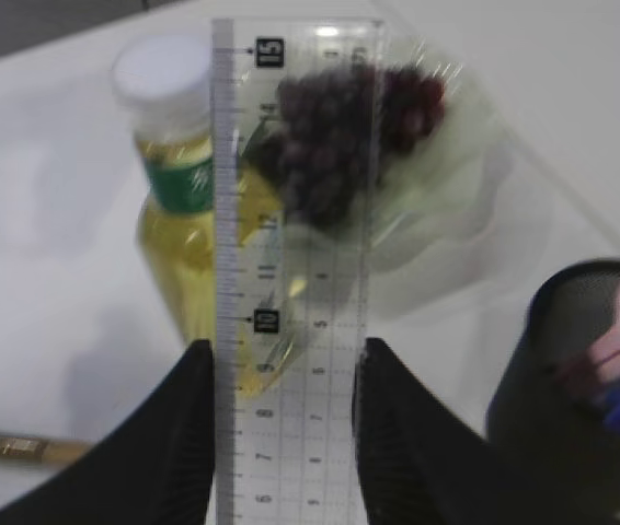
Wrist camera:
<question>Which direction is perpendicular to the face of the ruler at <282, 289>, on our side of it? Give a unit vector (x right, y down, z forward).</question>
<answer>[0.02, 0.22, -0.97]</answer>
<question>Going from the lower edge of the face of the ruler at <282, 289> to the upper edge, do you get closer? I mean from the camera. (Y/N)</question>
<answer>Y</answer>
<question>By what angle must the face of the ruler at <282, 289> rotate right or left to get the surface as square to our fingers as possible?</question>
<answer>turn it right by 3°</answer>
